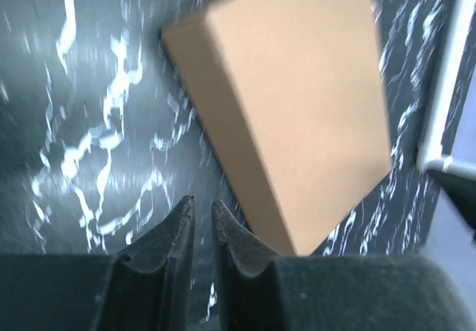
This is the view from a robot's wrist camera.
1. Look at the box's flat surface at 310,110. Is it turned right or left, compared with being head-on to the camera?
right
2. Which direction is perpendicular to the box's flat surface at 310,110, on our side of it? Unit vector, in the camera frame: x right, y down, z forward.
x=0.63, y=0.20, z=-0.75
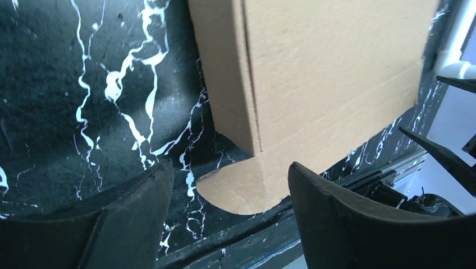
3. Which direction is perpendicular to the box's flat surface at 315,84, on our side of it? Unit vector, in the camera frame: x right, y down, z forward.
x=0.57, y=0.36, z=-0.74
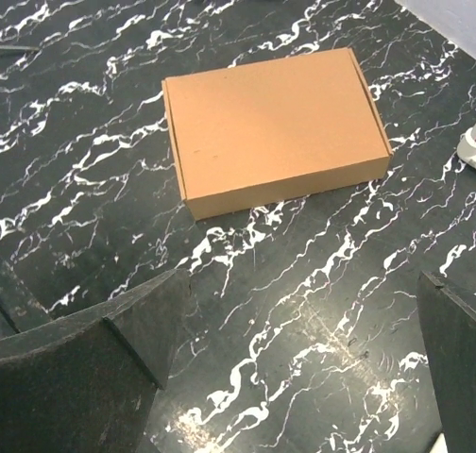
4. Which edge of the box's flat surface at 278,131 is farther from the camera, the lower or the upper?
upper
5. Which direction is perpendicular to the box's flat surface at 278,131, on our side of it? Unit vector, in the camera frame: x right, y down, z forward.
x=-0.12, y=-0.36, z=-0.93
